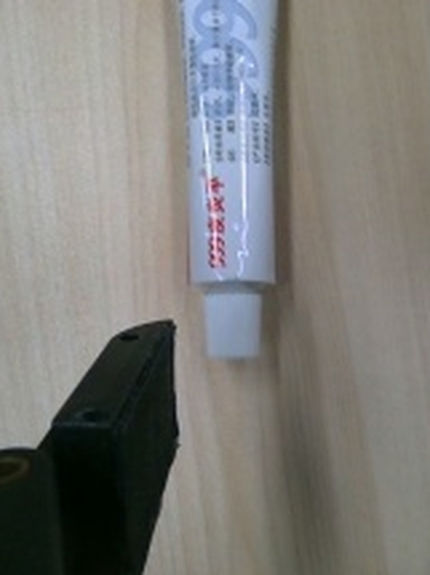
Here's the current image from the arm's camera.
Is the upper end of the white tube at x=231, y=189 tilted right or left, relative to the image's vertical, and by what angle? left by 1 degree
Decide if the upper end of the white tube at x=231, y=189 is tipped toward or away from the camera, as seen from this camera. away
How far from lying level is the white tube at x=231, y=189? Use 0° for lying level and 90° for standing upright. 2 degrees
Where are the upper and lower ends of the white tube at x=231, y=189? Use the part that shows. x=226, y=1 and x=235, y=357
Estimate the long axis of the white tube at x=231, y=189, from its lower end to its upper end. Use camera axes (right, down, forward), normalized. (-0.02, -1.00, 0.09)
